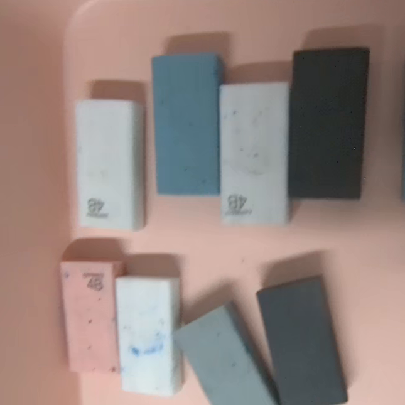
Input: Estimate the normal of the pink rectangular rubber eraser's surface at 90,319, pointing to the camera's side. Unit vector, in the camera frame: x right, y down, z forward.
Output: [-0.38, 0.02, -0.92]
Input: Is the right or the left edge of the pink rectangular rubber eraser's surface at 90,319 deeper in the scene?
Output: left
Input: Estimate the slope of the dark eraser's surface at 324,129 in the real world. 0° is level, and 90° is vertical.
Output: 5°
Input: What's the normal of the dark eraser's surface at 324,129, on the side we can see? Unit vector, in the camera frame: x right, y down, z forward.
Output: [-0.32, 0.07, -0.94]
